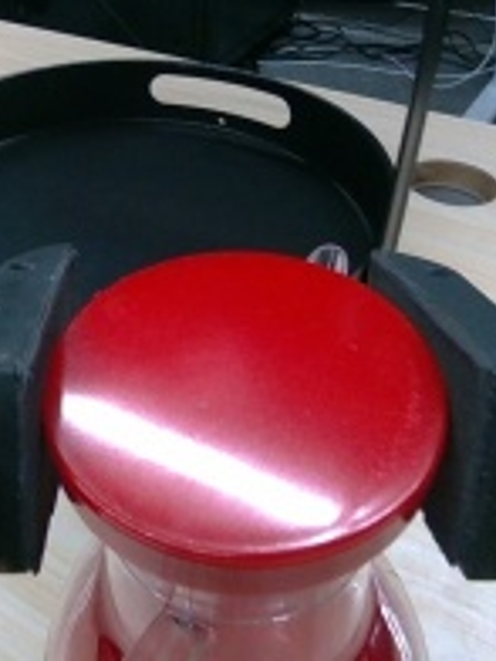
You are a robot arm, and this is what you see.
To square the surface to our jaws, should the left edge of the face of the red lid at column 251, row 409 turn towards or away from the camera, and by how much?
Turn it 2° towards the camera.
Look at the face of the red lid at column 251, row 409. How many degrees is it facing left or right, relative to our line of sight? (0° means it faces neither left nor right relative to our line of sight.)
5° right.
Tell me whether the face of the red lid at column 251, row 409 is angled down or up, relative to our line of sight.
Up.
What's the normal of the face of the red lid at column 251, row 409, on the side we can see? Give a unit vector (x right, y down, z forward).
x=0.07, y=-0.71, z=-0.70
